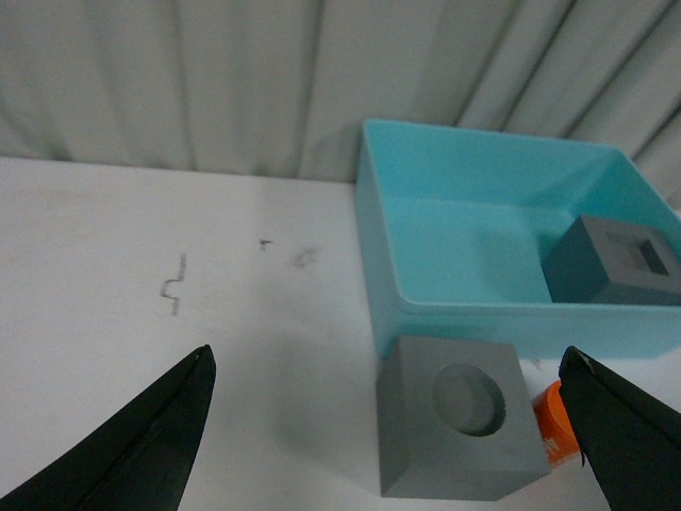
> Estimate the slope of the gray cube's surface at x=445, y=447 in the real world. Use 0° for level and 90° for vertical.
0 degrees.
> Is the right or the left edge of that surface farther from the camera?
Right.
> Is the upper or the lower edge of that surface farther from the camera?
Upper.
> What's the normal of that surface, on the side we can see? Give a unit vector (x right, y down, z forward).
[0.16, -0.65, -0.74]
